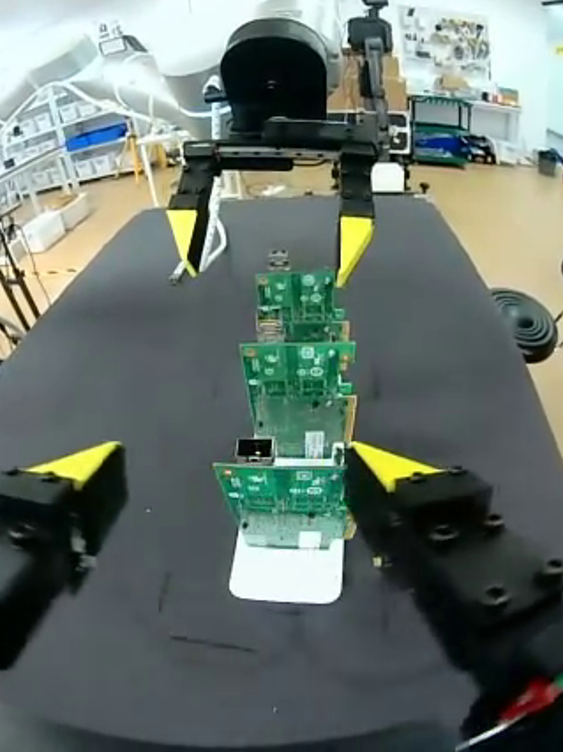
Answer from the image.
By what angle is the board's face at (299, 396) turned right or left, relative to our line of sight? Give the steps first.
Normal (right, down, forward): [-0.10, 0.73, -0.68]
Result: left by 6 degrees

